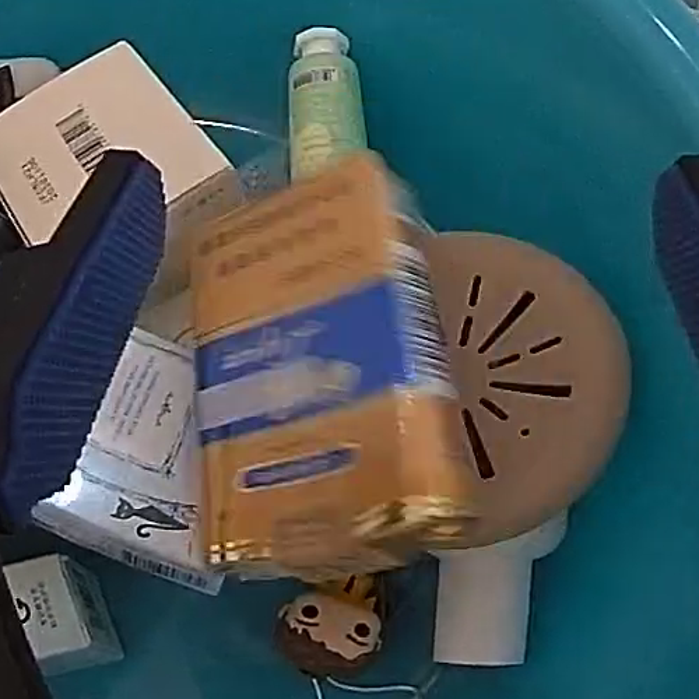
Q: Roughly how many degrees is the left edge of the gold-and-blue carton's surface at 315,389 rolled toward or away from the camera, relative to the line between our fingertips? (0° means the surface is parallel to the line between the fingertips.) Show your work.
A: Normal (right, down, forward): x=-0.52, y=-0.37, z=-0.77
Line between the fingertips: x=1.00, y=0.02, z=-0.05
Result: 29° away from the camera
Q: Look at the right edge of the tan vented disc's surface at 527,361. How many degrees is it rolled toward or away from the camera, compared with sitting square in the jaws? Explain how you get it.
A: Normal (right, down, forward): x=-0.16, y=-0.35, z=-0.92
Line between the fingertips: x=1.00, y=0.02, z=-0.05
Result: 6° toward the camera
